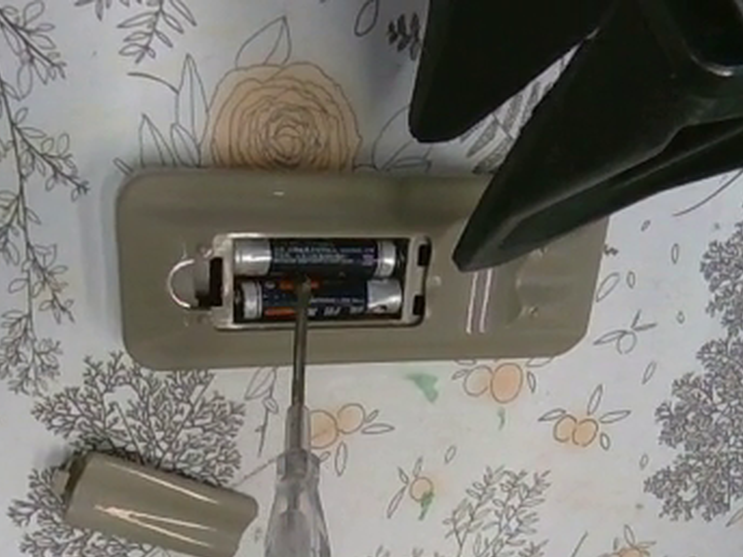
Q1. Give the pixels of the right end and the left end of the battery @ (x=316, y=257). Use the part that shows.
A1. (x=400, y=260) and (x=232, y=254)

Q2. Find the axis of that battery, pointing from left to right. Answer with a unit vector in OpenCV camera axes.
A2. x=0.95, y=0.04, z=0.31

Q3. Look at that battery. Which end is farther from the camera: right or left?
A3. The right end.

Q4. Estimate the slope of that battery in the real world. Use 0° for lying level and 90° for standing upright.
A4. 0°.

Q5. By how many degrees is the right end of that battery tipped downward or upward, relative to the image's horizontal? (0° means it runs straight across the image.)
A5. Downward by 2°.

